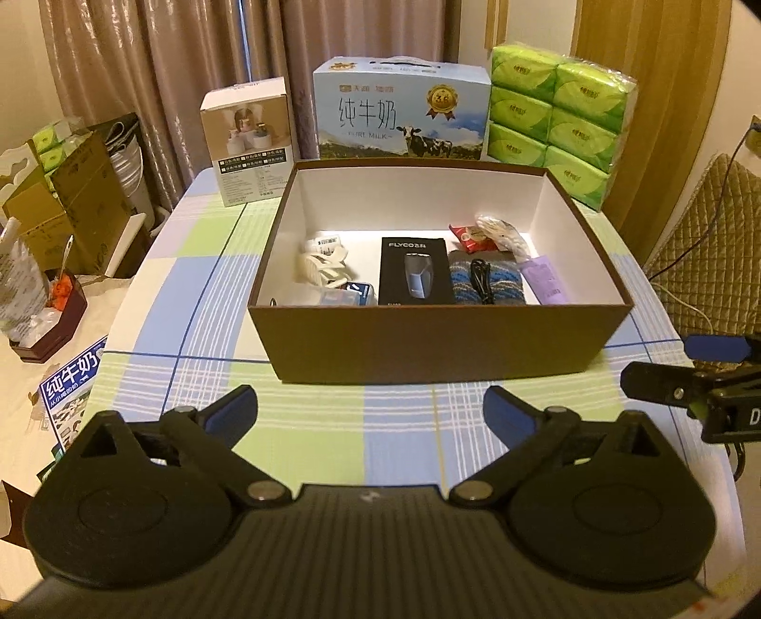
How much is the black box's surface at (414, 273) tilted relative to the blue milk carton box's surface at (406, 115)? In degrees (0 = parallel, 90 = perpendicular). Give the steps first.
Normal (right, down, forward): x=0.01, y=-0.63, z=-0.77
Other normal: x=-0.17, y=0.75, z=-0.64
Result: 89 degrees

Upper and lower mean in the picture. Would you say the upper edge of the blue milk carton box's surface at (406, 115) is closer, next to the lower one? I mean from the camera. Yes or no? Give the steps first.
Normal (right, down, forward): x=-0.17, y=0.75, z=-0.64
Result: yes

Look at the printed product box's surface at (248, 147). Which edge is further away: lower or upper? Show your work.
Normal (right, down, forward): x=0.25, y=0.75, z=-0.61
Result: the lower edge

